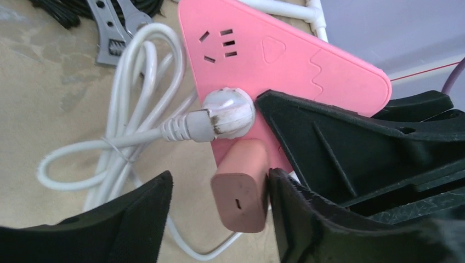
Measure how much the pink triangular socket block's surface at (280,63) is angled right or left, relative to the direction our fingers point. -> left by 13°
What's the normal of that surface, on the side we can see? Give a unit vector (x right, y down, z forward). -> [-0.21, 0.36, -0.91]
